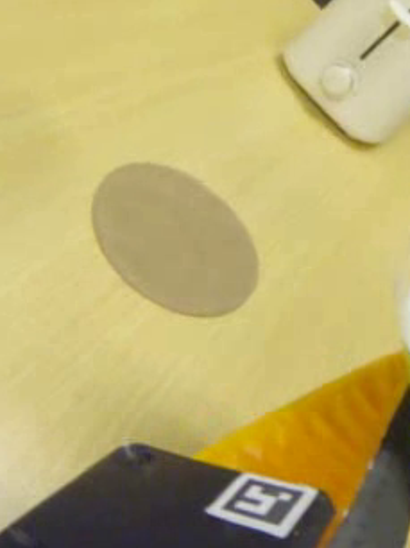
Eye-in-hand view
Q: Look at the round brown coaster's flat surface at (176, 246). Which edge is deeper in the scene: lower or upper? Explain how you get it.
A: Normal (right, down, forward): (0.51, -0.53, -0.67)
Result: the upper edge
